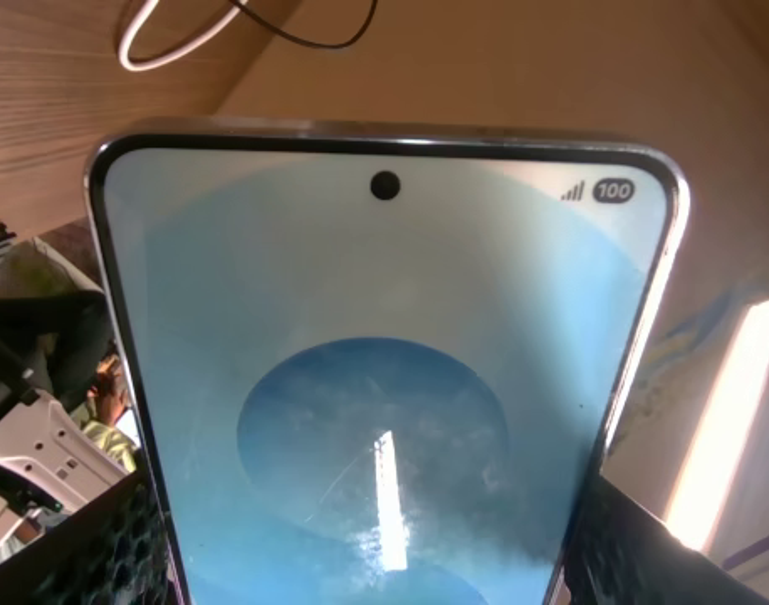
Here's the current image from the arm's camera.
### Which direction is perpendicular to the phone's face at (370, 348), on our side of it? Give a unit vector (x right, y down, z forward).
(0.02, 0.42, -0.91)

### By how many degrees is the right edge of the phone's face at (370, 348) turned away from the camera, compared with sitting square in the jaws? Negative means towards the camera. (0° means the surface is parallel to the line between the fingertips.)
0

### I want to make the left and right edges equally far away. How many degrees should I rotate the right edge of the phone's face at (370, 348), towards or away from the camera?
0°

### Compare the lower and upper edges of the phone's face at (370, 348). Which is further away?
Lower

